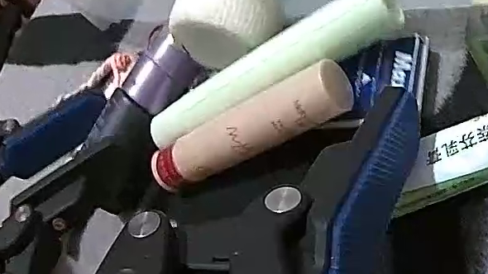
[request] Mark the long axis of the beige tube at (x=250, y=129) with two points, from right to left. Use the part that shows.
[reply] (x=347, y=77) and (x=155, y=180)
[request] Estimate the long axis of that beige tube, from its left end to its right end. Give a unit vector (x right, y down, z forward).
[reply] [0.68, -0.36, -0.63]
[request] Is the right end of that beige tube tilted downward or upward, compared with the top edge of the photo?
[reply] upward
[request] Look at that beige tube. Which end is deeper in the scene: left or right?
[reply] the left end
